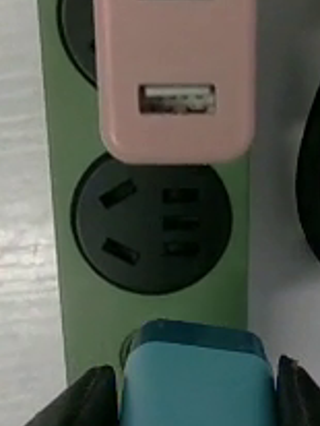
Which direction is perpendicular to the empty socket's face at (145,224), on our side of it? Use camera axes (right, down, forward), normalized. [-0.03, 0.31, -0.95]
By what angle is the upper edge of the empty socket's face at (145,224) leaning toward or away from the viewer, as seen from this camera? 19 degrees toward.
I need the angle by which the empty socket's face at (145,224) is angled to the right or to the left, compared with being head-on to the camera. 3 degrees left.
